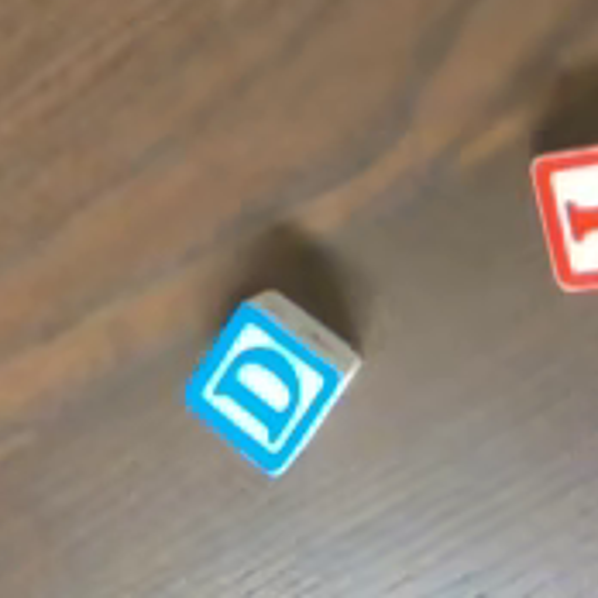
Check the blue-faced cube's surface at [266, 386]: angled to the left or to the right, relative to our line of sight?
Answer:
To the left
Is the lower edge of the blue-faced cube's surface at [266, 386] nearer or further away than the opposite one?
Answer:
Further away
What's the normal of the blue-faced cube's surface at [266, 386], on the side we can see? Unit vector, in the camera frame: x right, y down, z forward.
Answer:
[-0.19, 0.10, -0.98]
